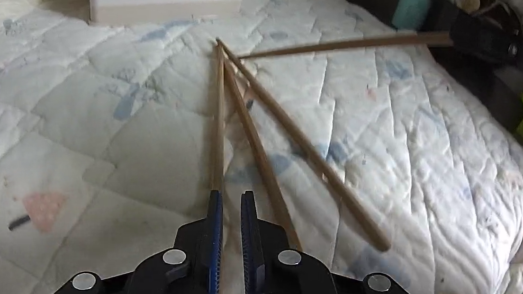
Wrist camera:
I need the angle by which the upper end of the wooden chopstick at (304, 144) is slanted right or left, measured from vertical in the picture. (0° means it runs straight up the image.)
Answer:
39 degrees left
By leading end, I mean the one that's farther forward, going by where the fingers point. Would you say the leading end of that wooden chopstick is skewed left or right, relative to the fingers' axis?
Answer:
Left
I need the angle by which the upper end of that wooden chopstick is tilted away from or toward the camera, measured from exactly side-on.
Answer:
30 degrees away
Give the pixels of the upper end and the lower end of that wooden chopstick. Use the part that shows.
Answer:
(217, 41) and (386, 251)
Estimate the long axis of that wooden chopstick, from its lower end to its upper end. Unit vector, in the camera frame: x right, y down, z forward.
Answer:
[-0.51, -0.71, 0.48]
